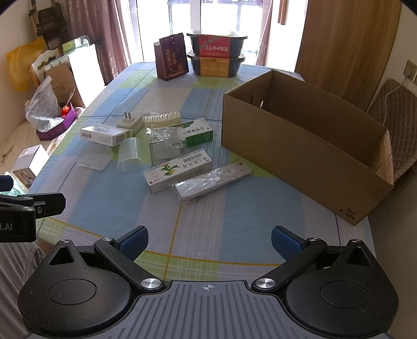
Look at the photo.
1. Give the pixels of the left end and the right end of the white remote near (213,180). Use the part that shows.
(176,195) and (249,165)
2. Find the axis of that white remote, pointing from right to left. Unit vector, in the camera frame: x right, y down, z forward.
x=-0.85, y=0.32, z=-0.42
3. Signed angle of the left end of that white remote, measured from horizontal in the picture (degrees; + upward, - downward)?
-22
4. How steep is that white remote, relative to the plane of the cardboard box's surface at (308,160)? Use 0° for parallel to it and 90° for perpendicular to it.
70°
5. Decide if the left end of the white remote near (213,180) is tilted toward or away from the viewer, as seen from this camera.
toward the viewer
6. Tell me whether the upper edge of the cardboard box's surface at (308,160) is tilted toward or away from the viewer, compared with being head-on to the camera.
toward the viewer
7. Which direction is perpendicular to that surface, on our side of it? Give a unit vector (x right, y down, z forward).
x=-0.64, y=0.59, z=-0.49
